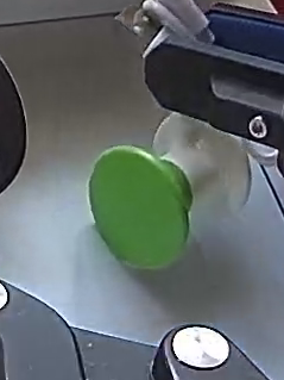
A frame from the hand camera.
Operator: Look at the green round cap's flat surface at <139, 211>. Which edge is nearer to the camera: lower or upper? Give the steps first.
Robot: Normal (right, down, forward): x=-0.52, y=0.43, z=-0.74
Result: upper
